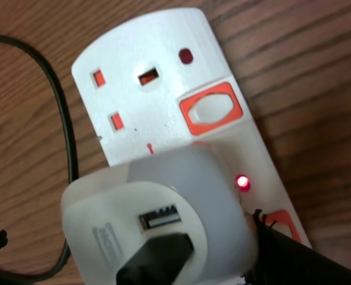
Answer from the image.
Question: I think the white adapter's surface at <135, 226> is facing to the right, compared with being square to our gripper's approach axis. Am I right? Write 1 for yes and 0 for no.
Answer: 0

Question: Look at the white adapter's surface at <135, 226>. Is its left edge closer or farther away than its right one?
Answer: Farther away.

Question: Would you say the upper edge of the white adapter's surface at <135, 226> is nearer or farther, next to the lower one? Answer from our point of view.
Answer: Nearer.

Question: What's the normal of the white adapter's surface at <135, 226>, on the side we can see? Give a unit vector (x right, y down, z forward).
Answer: x=-0.25, y=0.11, z=-0.96

